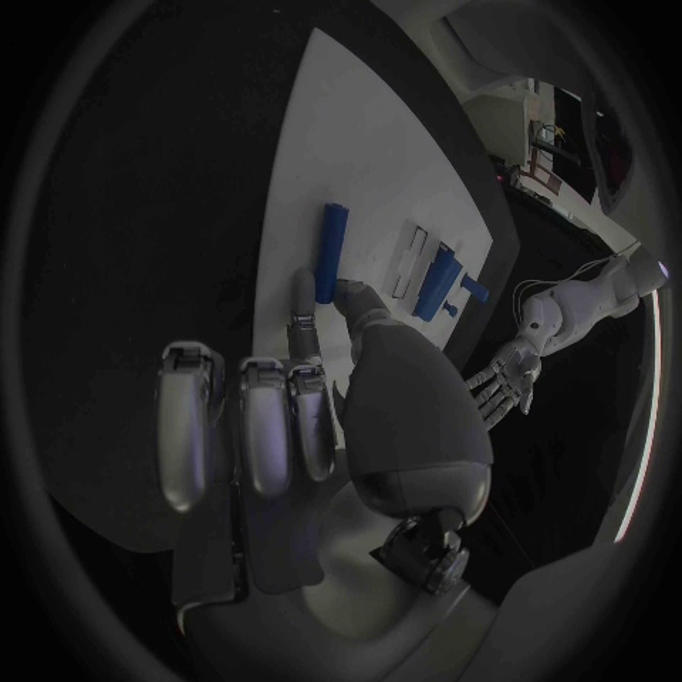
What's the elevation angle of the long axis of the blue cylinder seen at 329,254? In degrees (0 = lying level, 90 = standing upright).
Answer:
6 degrees
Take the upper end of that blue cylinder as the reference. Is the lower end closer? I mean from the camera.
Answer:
No
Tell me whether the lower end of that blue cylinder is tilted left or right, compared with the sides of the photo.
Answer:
Left
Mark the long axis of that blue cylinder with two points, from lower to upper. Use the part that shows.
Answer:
322,304 and 337,203
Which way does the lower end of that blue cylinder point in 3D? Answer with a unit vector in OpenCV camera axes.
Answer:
x=-0.20, y=0.72, z=0.66
